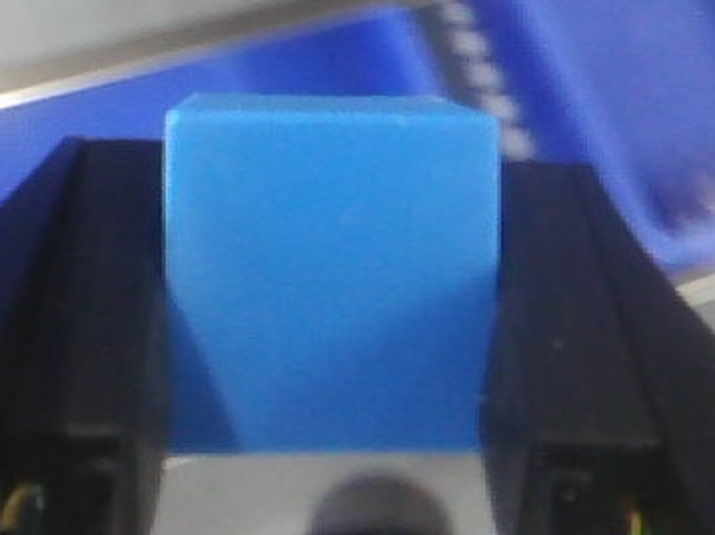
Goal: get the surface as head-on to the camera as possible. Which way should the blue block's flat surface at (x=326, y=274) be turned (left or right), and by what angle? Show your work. Normal (right, down, forward): x=0.11, y=0.27, z=-0.96
Result: Turn it 5° left
